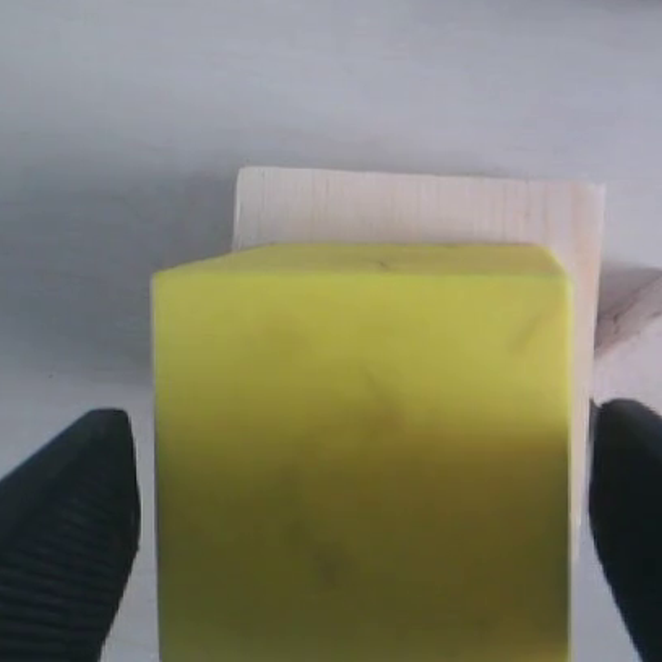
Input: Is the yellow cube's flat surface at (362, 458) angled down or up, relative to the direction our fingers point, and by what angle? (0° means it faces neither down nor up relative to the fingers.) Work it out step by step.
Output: Normal (right, down, forward): x=-0.19, y=0.14, z=-0.97
Fingers: x=0.02, y=-0.45, z=0.89
Result: up by 18 degrees
